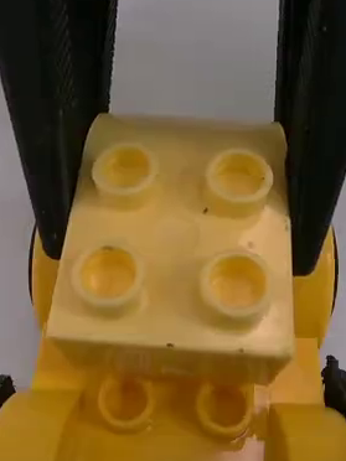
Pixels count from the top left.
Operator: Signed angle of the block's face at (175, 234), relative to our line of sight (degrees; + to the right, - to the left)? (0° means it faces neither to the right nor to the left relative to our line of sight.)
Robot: 2
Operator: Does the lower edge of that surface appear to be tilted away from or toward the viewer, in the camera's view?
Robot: Toward.
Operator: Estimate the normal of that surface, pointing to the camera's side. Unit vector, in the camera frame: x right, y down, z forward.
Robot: [0.03, -0.43, -0.90]
